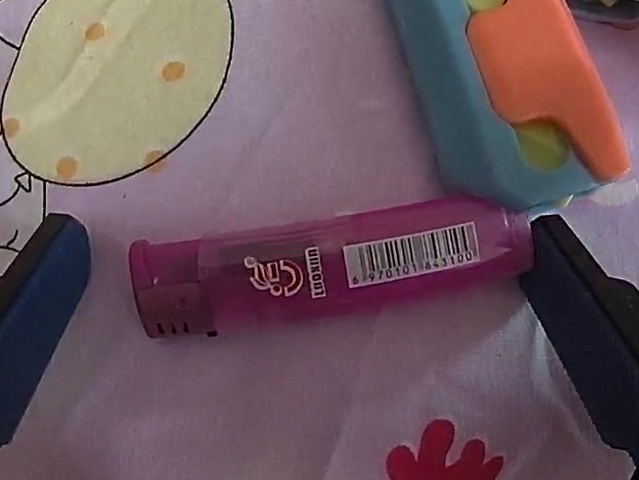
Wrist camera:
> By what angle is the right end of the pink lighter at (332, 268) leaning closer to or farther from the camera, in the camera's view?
2° farther from the camera.
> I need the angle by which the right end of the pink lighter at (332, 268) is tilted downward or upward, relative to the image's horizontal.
10° upward.
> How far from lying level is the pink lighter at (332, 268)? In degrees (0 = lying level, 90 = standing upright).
3°.
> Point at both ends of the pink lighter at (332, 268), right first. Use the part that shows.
(529, 225) and (132, 293)
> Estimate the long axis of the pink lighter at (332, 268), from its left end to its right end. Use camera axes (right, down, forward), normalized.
x=0.99, y=-0.16, z=0.01
